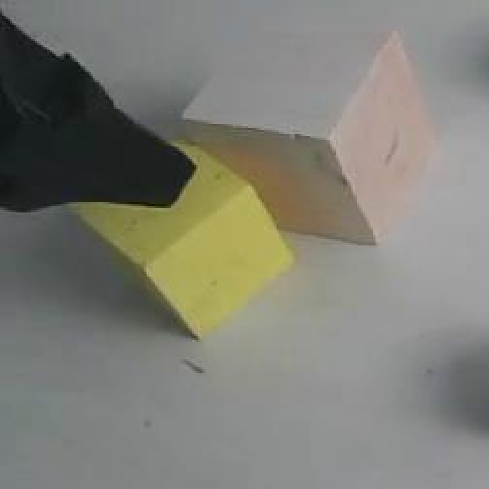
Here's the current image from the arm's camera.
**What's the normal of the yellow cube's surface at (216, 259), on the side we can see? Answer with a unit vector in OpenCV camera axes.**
(0.56, 0.45, -0.70)

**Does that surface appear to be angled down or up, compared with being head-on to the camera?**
Down

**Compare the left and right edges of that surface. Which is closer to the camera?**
Left

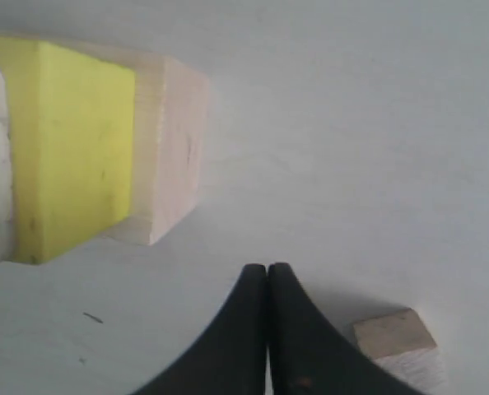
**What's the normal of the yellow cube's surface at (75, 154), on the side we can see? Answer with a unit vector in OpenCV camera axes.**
(0.98, 0.14, -0.13)

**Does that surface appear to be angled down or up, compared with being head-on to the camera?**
Down

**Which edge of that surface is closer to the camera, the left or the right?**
Left

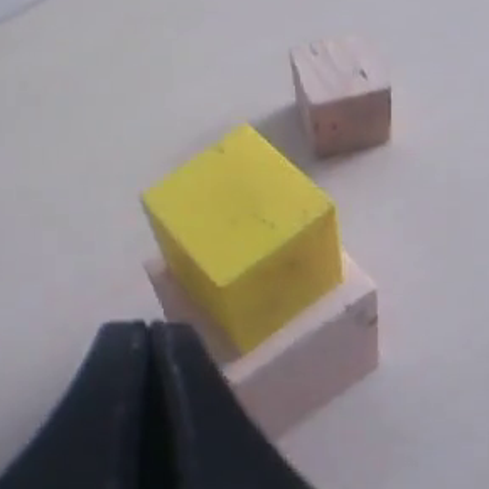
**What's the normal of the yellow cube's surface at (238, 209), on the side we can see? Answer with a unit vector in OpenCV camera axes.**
(-0.12, -0.53, -0.84)

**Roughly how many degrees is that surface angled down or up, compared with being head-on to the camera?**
Up by 34°

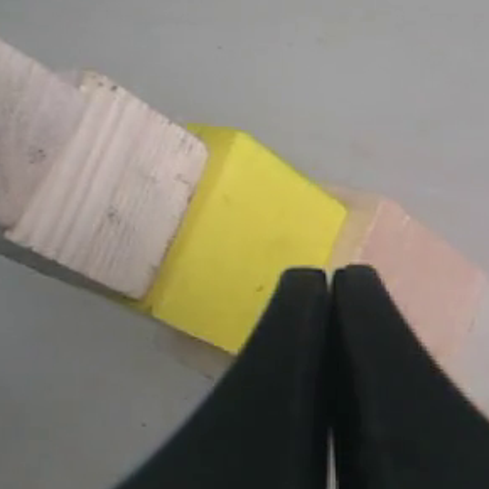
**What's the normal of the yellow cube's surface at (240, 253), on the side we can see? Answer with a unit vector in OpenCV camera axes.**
(0.61, 0.26, -0.75)

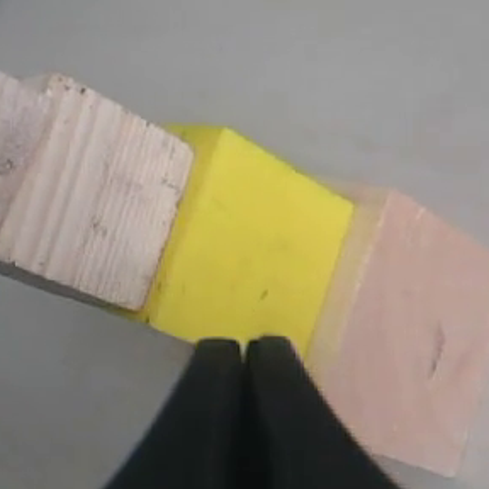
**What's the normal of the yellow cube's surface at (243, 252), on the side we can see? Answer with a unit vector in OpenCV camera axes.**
(0.60, 0.18, -0.78)

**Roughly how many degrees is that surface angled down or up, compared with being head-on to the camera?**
Down by 14°

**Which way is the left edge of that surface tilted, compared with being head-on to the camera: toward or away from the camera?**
Toward

